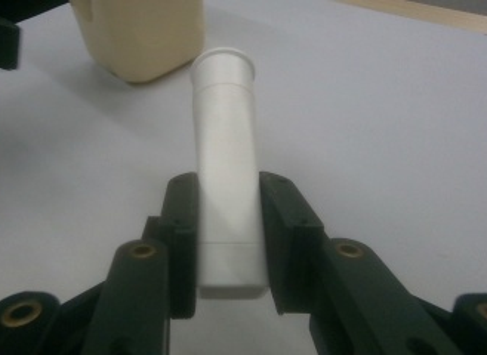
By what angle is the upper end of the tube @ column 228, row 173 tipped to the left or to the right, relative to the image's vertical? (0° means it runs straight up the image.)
3 degrees to the left
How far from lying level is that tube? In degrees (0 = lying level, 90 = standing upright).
15 degrees
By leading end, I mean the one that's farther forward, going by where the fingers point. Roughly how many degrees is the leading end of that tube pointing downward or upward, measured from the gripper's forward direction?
45 degrees upward
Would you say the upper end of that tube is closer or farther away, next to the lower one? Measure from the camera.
farther away
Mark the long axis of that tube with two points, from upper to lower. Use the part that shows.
column 222, row 47 and column 233, row 298
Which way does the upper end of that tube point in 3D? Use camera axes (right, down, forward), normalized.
x=-0.06, y=-0.89, z=0.44
